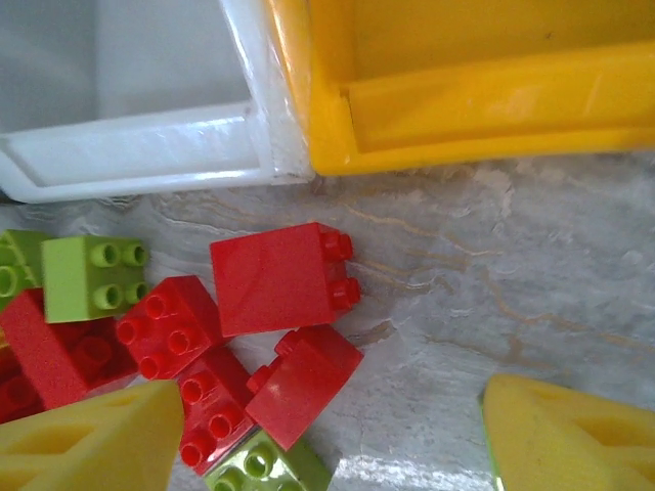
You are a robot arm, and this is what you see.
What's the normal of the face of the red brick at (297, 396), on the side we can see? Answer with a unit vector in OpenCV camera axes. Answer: [-0.20, -0.01, -0.98]
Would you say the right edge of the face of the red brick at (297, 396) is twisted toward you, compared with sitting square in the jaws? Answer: yep
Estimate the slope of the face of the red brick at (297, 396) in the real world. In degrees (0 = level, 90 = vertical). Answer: 3 degrees
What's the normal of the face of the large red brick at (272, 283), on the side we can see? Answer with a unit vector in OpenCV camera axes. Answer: [-0.25, -0.05, -0.97]
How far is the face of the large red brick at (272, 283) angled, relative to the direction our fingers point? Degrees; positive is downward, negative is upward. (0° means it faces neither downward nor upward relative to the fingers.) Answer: -28
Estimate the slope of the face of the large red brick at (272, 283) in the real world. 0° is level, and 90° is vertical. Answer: 2 degrees
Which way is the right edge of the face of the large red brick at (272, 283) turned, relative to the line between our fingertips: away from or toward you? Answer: toward
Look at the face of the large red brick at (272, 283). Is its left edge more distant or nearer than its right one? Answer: more distant
